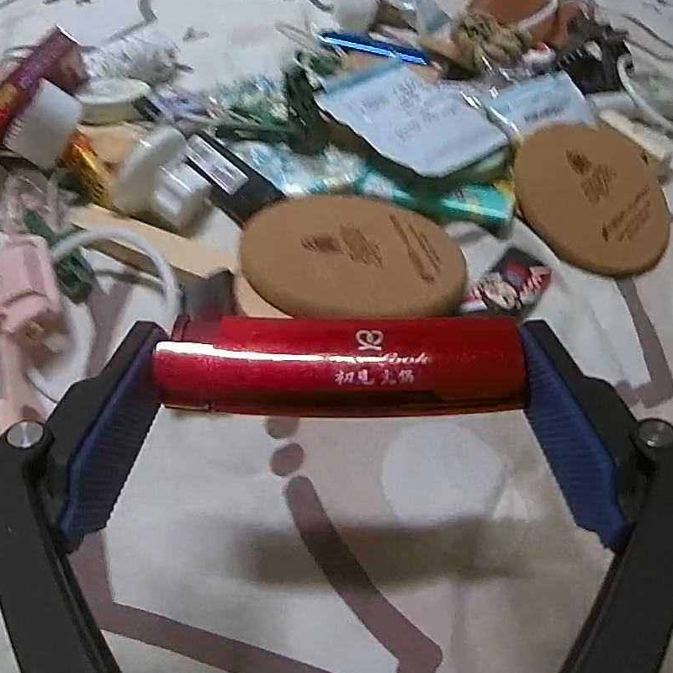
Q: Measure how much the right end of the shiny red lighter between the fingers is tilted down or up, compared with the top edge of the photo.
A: 0 deg
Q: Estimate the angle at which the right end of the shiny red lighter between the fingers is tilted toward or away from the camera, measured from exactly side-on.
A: 0 deg
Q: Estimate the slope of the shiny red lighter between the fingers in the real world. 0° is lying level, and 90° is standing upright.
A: 1 deg
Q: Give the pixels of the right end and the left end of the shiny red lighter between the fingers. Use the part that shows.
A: (524, 363) and (153, 360)
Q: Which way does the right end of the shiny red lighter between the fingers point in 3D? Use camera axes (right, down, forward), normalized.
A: (1.00, 0.01, -0.01)
